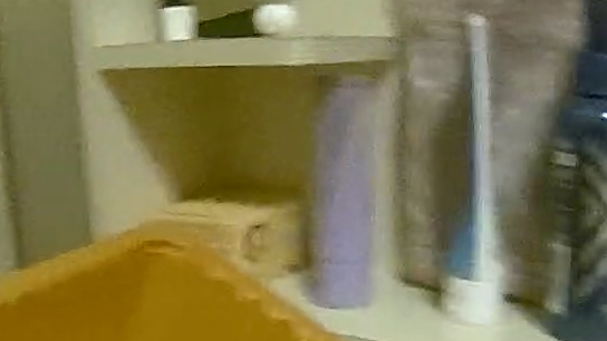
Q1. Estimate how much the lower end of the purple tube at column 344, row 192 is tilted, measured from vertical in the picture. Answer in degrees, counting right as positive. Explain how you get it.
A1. Ends: lower column 340, row 307; upper column 347, row 76
Result: -2

